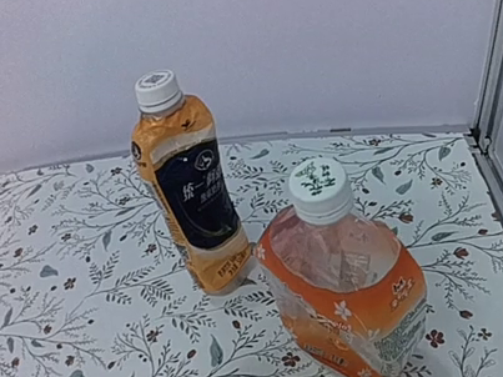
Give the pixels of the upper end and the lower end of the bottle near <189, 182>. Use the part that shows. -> <153, 72> and <233, 288>
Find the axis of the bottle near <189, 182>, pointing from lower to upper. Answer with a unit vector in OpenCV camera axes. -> [-0.22, -0.78, -0.58]
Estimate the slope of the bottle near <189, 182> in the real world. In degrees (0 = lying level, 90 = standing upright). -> 86°
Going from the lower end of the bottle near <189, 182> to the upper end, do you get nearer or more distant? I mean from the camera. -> nearer
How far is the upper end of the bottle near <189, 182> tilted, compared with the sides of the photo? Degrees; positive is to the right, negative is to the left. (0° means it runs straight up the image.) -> -20
